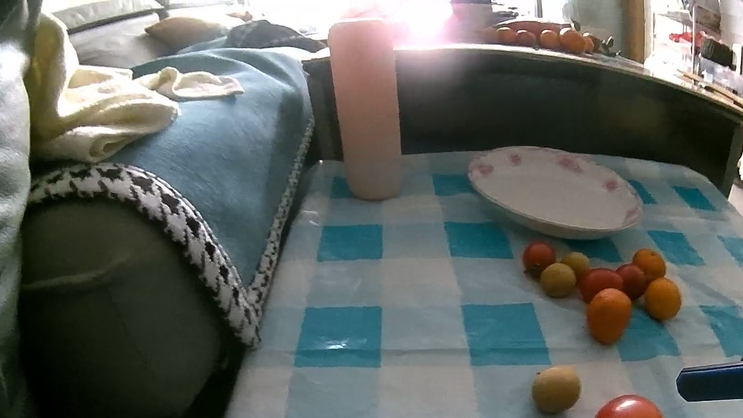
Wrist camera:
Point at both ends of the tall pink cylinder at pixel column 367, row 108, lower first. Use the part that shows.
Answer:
column 374, row 200 and column 358, row 19
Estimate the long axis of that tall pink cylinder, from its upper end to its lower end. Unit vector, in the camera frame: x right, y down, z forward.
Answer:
x=0.06, y=0.88, z=0.47
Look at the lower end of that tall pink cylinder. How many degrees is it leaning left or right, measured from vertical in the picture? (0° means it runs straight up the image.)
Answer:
5 degrees right
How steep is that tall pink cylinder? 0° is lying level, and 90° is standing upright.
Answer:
88 degrees
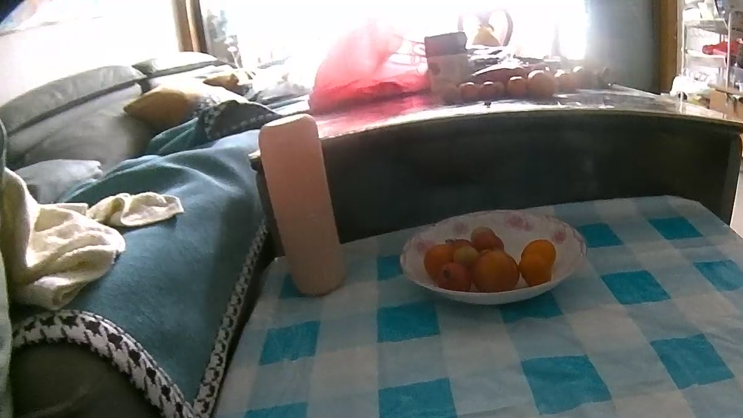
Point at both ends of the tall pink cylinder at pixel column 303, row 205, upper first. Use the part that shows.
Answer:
column 287, row 116 and column 323, row 295
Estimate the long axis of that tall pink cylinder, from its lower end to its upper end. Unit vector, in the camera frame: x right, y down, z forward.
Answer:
x=-0.15, y=-0.94, z=-0.32
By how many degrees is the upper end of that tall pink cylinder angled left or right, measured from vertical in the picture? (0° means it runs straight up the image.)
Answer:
12 degrees left
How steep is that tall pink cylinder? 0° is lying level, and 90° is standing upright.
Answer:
86 degrees
